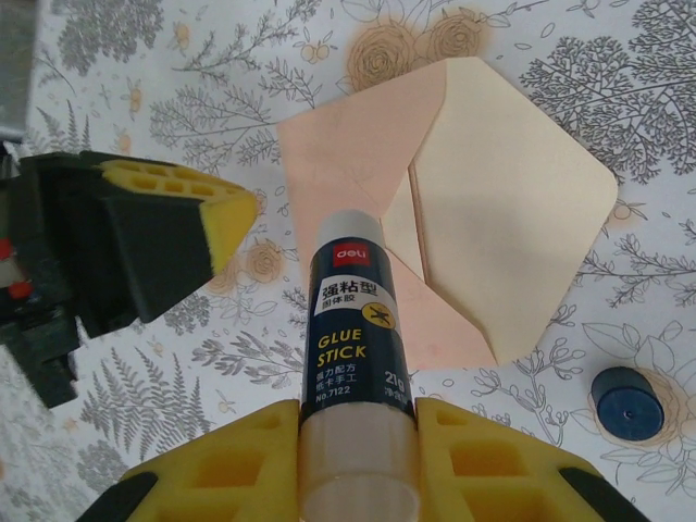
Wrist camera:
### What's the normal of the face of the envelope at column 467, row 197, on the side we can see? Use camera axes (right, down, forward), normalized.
x=-0.42, y=0.10, z=-0.90

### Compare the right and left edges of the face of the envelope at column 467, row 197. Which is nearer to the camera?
The right edge

